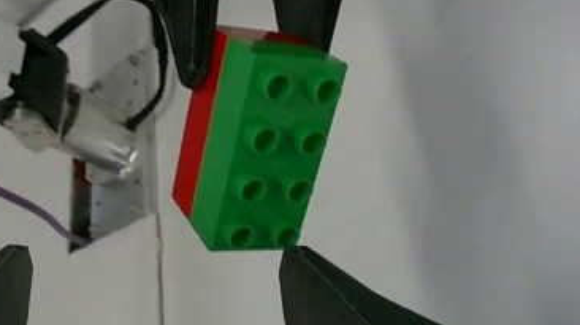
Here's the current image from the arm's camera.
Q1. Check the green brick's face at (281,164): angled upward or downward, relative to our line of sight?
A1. Downward.

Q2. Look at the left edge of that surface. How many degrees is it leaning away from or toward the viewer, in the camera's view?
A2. Toward the viewer by 22°.

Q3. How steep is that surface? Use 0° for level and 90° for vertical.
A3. 72°.

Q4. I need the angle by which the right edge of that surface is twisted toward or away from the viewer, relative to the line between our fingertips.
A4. Away from the viewer by 11°.

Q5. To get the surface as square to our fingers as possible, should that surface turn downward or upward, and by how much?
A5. Turn it downward by 26°.

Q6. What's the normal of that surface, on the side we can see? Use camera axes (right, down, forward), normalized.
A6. [0.36, 0.38, -0.85]

